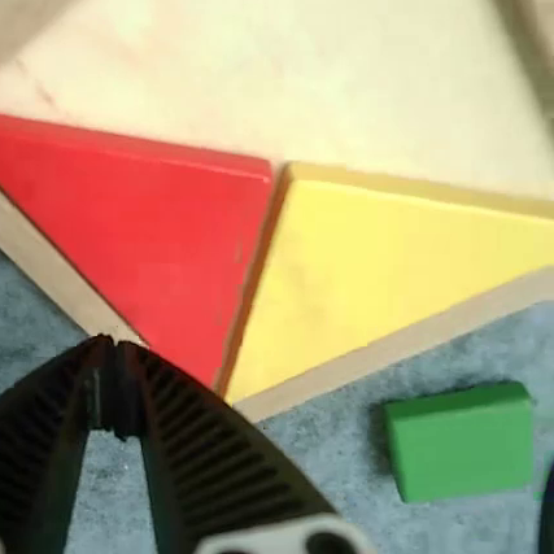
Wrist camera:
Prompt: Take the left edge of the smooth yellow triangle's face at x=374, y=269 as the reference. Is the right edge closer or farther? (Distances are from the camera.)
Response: Farther.

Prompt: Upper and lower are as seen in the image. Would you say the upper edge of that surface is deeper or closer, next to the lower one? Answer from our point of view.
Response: Closer.

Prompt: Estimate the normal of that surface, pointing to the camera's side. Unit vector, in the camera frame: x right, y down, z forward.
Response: (0.10, 0.60, -0.79)

